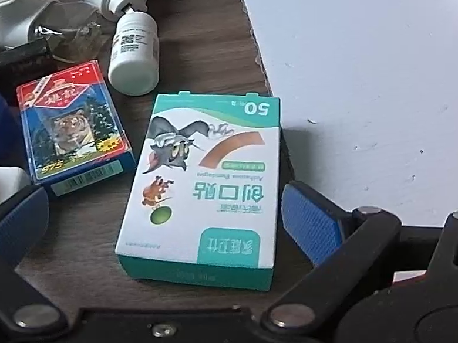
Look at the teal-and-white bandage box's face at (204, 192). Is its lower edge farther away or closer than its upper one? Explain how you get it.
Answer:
Normal (right, down, forward): [-0.03, -0.56, -0.83]
Result: Closer.
